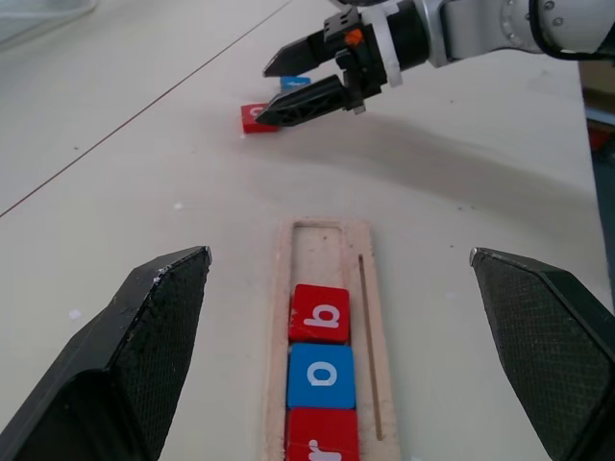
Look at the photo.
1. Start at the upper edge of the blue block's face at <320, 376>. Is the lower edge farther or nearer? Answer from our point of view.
Nearer.
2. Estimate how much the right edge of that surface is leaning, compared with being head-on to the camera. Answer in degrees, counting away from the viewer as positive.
5
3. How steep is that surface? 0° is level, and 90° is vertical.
1 degree.
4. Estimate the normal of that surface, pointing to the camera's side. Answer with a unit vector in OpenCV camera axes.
(0.06, -0.66, -0.75)
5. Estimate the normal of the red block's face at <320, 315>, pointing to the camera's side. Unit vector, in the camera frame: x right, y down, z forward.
(0.07, -0.63, -0.77)
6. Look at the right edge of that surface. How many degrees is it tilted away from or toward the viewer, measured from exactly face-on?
6 degrees away.
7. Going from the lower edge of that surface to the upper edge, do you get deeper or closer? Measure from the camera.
Deeper.
